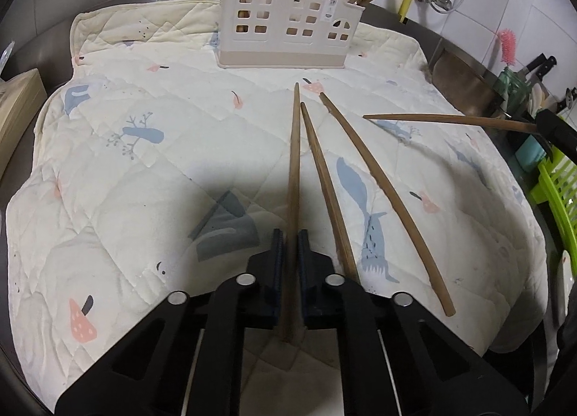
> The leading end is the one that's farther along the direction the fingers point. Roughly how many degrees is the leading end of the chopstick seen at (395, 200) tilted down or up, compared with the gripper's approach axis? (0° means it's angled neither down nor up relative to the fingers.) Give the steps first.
Ends: upper (321, 92); lower (451, 316)
Axis, lower to upper (right, down, forward): x=-0.32, y=-0.84, z=0.43
Fingers: x=0.00, y=-0.38, z=0.92
Result: up by 40 deg
